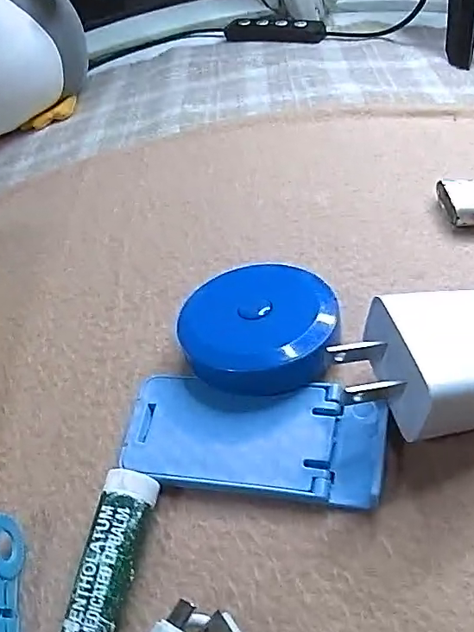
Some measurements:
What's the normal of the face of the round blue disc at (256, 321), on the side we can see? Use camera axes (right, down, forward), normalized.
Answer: (-0.20, -0.69, -0.70)
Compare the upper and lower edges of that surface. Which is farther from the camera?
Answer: The upper edge
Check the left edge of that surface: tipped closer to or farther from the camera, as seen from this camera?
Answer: Farther from the camera
